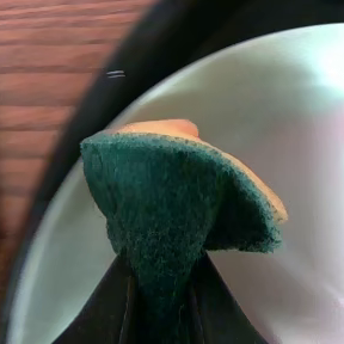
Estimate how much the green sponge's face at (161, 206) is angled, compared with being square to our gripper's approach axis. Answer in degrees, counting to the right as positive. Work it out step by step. Normal (right, down, forward): [-0.01, -0.06, -1.00]
Fingers: [-0.02, -0.53, 0.84]
Result: -2
